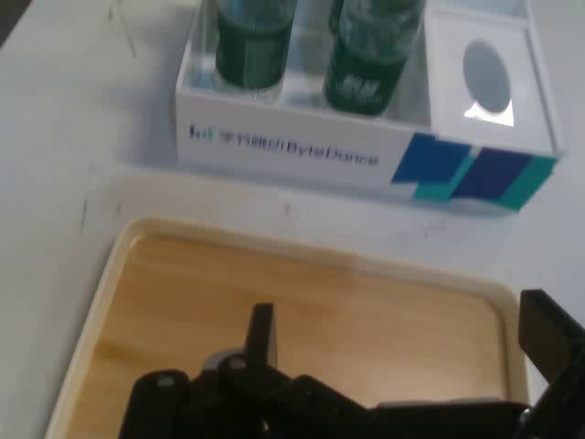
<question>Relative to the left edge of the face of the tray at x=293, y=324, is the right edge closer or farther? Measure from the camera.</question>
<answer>Farther</answer>
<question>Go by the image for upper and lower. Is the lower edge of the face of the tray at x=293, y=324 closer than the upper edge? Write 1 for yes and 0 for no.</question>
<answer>1</answer>
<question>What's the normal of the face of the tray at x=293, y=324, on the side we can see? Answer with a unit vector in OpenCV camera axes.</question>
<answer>[0.17, -0.51, -0.84]</answer>
